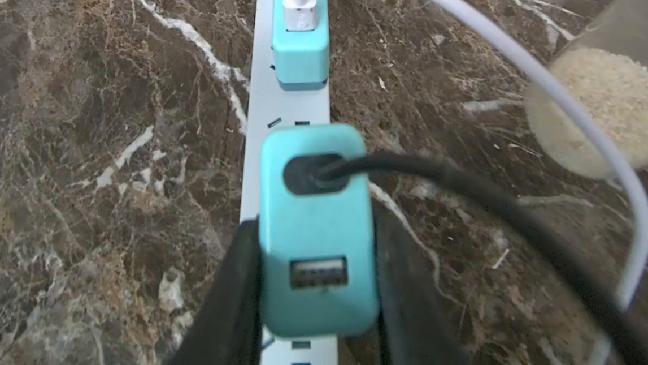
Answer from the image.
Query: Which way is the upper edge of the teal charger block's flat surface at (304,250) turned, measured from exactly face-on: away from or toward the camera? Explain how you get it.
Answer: Normal (right, down, forward): [0.02, 0.07, -1.00]
Result: toward
